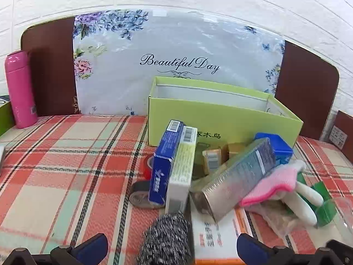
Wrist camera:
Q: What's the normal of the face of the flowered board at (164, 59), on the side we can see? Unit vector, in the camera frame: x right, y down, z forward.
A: (0.04, 0.43, -0.90)
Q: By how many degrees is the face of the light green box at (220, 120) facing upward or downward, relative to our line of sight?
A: 27° down
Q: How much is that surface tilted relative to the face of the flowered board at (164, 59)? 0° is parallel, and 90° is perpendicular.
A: 4°
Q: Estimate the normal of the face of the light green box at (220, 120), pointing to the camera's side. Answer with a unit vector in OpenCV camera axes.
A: (0.03, 0.49, -0.87)
